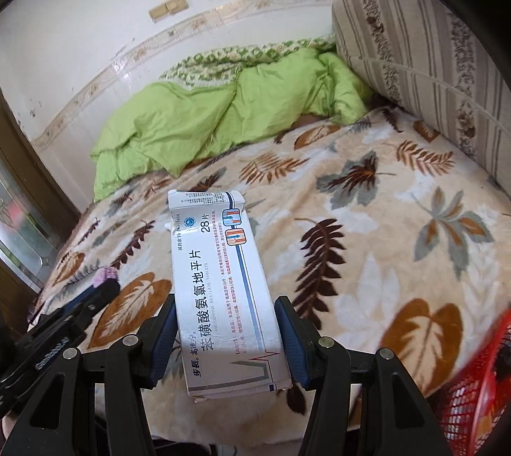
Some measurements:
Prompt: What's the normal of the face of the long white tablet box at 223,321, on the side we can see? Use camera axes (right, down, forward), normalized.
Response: (0.14, -0.61, -0.78)

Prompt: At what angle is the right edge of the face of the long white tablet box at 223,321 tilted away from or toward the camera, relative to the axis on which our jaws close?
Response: Away by 2°.

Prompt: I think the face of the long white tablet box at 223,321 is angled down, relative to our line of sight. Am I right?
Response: Nope.

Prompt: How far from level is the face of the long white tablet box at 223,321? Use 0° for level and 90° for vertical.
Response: 27°.

